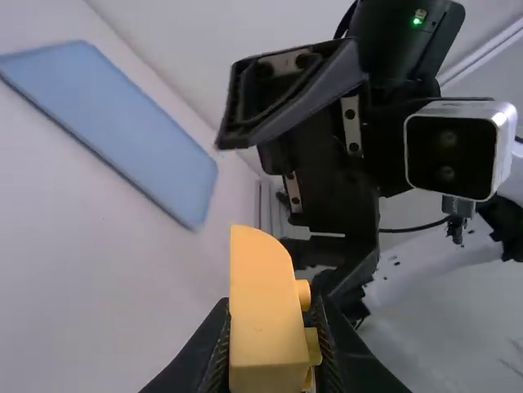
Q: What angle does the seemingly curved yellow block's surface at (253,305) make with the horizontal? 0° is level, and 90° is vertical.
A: 47°
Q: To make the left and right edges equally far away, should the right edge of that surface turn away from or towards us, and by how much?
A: Turn it towards us by 2°
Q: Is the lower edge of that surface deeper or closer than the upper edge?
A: Closer
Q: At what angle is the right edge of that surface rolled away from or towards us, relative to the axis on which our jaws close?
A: Away by 4°
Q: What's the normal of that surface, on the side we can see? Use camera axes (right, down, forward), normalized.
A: x=0.05, y=-0.82, z=-0.56
